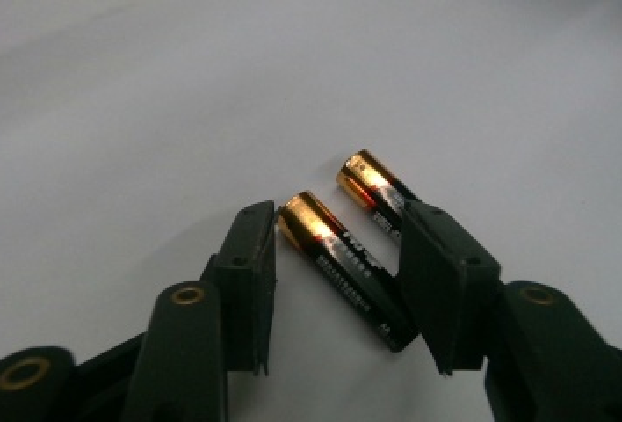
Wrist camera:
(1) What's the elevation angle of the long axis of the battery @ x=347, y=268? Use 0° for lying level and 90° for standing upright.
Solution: 3°
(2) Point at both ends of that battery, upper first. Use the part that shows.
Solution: x=290, y=199 and x=410, y=341
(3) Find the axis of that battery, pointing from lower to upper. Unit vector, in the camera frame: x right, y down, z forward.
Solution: (-0.63, -0.74, 0.22)
